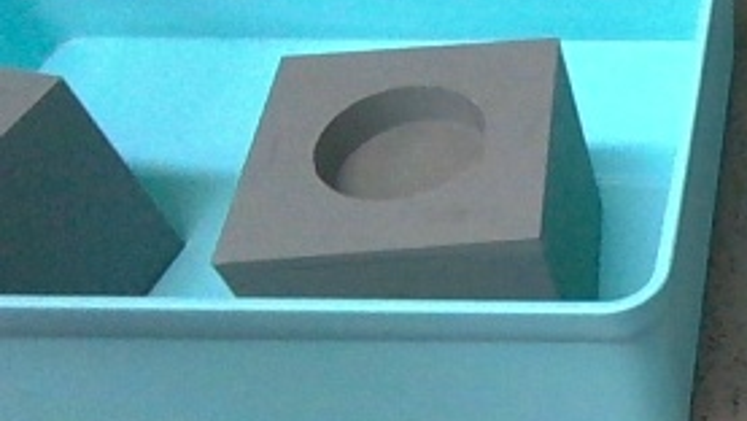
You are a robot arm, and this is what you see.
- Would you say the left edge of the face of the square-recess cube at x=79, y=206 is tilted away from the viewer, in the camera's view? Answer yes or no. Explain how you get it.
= Normal (right, down, forward): [0.85, 0.10, -0.52]
Result: no
